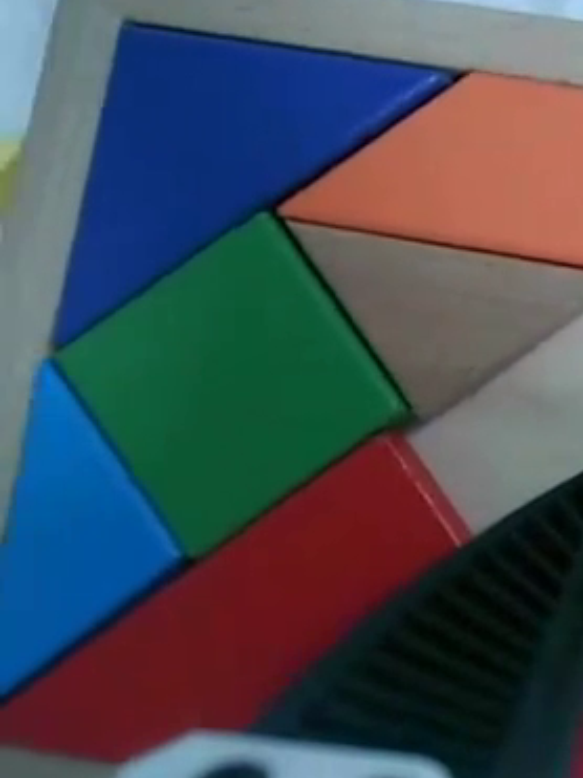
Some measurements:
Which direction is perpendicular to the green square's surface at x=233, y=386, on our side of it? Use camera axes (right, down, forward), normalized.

x=-0.35, y=-0.08, z=-0.93

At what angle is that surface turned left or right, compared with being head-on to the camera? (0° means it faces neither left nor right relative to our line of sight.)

left by 23 deg

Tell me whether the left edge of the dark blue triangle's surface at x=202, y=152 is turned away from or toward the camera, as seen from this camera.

away

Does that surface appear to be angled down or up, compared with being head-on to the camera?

up

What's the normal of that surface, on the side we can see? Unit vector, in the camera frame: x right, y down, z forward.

x=-0.34, y=-0.09, z=-0.94

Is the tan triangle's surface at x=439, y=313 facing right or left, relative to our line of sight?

left

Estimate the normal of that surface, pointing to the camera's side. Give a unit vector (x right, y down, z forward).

x=-0.32, y=-0.02, z=-0.95

